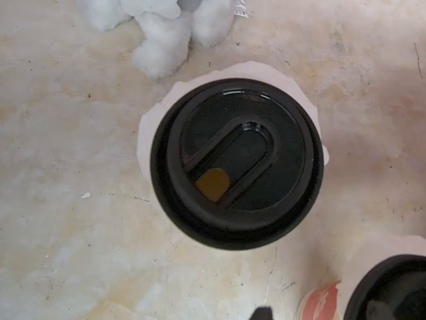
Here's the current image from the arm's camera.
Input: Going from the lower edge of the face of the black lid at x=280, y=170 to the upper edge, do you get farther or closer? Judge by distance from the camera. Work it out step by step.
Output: Normal (right, down, forward): (-0.02, -0.29, -0.96)
Result: Farther.
